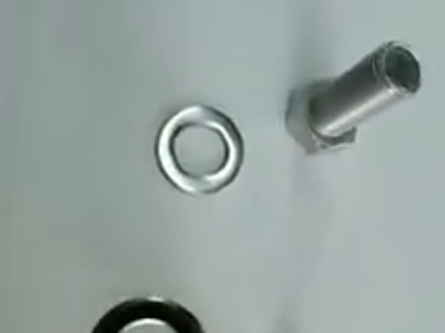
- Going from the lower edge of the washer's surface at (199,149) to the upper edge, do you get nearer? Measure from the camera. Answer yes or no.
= no
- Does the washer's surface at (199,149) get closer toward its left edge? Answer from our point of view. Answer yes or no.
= yes
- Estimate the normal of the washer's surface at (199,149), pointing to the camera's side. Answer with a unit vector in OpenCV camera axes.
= x=0.23, y=-0.15, z=-0.96
